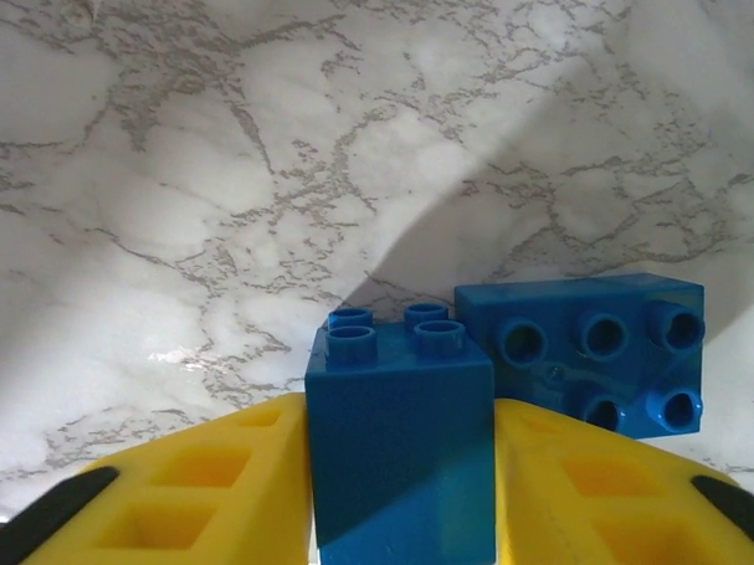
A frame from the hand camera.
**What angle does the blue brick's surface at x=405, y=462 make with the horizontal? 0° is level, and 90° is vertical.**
3°

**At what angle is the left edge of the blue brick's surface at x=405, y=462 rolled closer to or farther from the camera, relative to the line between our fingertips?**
4° closer

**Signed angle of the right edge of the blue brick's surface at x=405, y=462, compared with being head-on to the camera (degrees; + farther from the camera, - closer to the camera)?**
5

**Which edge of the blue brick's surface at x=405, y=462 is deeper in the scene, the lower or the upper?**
lower

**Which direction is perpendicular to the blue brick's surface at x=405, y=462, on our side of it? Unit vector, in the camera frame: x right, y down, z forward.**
[0.02, 0.17, -0.99]

